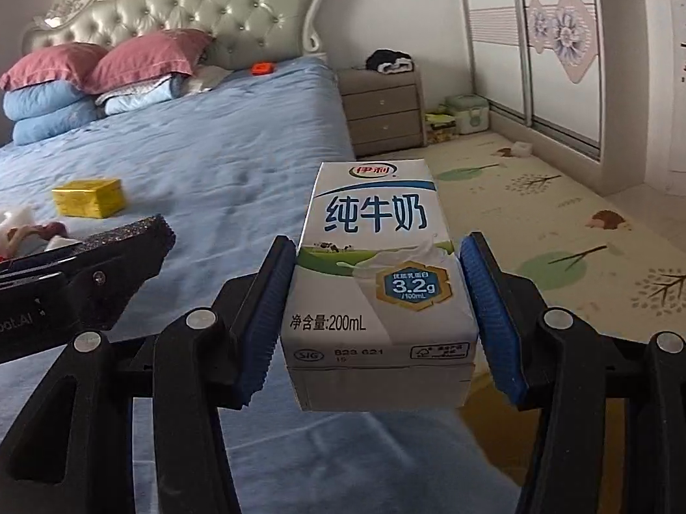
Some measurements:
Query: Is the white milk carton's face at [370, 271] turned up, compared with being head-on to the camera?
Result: yes
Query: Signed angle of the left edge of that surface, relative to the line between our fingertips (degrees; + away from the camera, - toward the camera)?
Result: 0
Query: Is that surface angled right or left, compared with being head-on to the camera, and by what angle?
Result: left by 1°
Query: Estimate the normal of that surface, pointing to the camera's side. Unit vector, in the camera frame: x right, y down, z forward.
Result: (-0.04, -0.79, -0.61)
